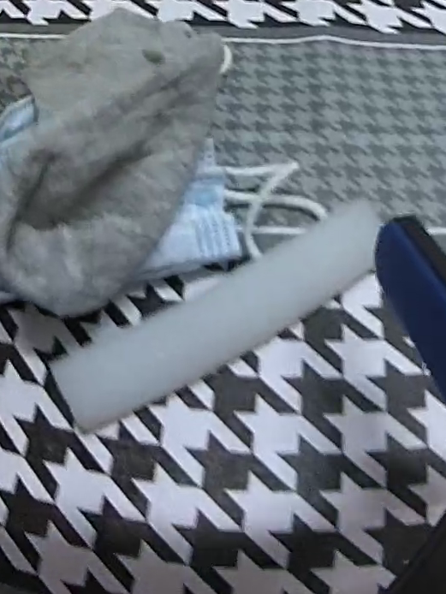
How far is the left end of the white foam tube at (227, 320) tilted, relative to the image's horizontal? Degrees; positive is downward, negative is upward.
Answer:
30
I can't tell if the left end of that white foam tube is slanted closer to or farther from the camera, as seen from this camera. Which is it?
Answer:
Closer to the camera
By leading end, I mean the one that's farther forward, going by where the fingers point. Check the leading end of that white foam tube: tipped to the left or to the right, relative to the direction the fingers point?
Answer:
To the right
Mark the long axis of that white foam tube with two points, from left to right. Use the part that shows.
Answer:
(62, 401) and (382, 220)
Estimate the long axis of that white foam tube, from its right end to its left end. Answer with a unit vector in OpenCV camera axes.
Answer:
x=-0.84, y=0.48, z=-0.23
